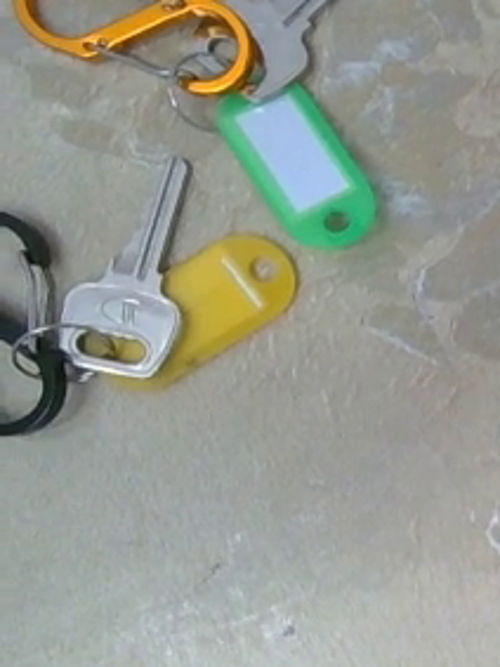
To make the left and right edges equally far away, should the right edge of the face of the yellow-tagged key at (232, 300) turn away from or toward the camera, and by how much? turn it 13° away from the camera
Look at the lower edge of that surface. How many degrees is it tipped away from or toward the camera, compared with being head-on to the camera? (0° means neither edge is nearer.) 8° toward the camera
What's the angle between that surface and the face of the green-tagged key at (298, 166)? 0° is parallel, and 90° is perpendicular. 11°
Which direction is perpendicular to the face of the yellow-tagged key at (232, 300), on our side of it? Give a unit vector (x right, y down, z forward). (-0.20, -0.11, -0.97)
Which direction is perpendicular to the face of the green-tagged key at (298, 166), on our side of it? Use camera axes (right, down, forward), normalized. (-0.30, -0.27, -0.91)
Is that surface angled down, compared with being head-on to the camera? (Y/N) N
